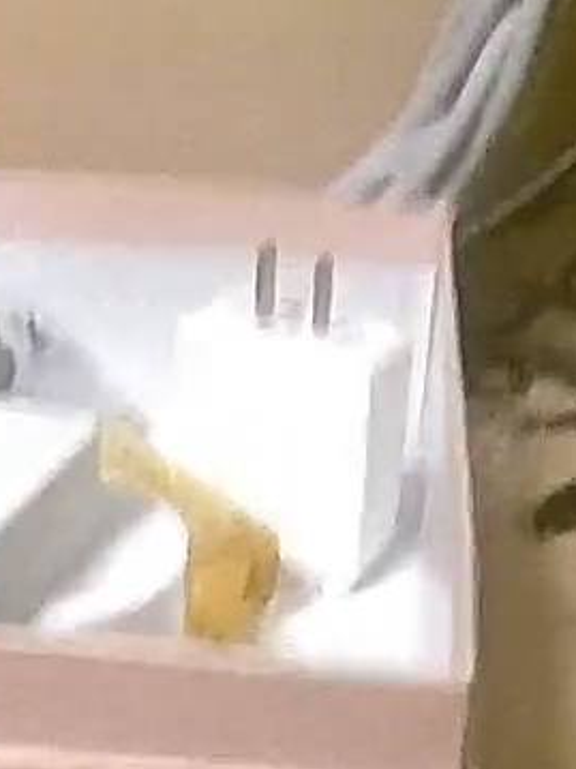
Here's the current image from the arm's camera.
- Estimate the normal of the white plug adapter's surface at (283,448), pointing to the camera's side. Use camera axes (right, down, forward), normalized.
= [-0.30, 0.25, -0.92]
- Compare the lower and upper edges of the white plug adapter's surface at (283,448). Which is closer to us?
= The upper edge.
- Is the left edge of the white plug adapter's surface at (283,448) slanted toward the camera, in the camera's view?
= No.
